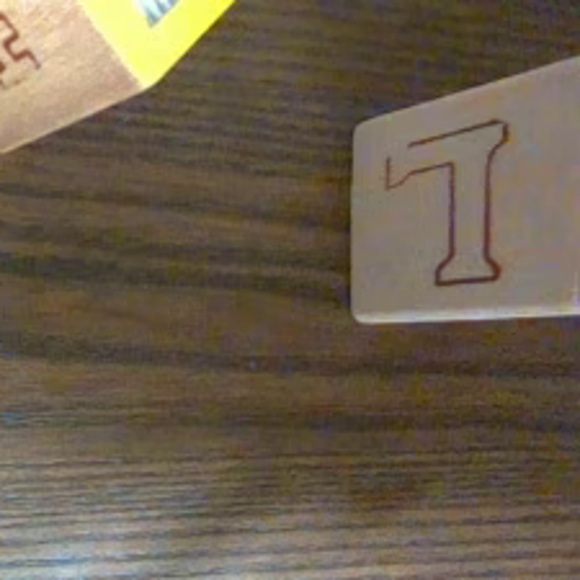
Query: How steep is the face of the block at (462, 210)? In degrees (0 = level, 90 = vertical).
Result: 89°
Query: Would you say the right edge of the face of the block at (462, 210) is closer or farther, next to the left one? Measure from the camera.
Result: closer
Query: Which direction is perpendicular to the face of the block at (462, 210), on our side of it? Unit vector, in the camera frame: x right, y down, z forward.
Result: [-0.73, 0.05, -0.69]
